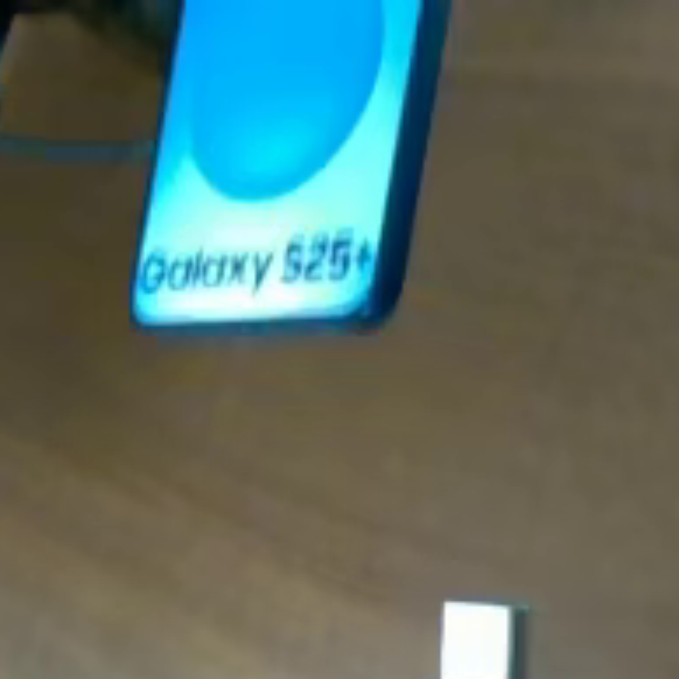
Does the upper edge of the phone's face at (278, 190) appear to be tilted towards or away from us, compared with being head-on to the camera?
away
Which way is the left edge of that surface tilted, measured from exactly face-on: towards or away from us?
away
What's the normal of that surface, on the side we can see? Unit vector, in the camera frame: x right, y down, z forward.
x=-0.61, y=-0.27, z=-0.74
